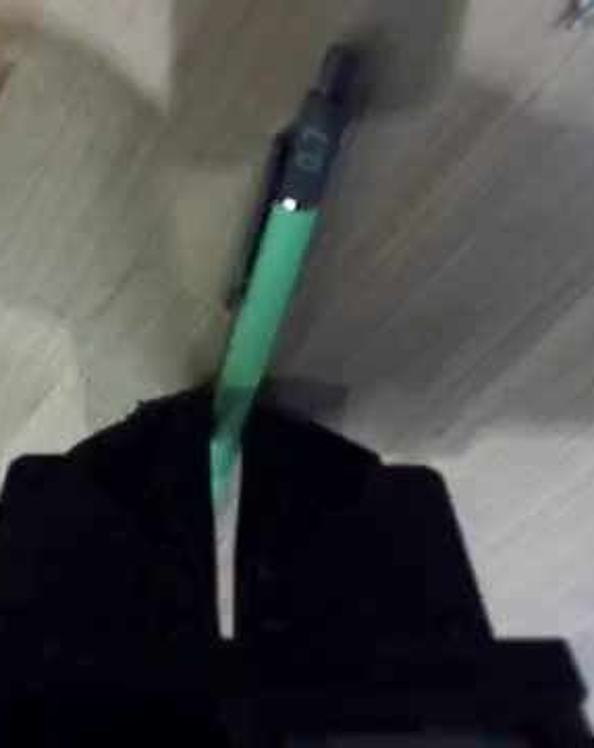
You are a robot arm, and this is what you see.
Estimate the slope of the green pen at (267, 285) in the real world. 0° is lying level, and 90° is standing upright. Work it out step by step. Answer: Ends: lower (205, 508); upper (334, 45)
Axis, upper to lower (right, down, forward): x=-0.26, y=0.82, z=0.50
Up: x=0.01, y=0.56, z=-0.83
Result: 2 degrees
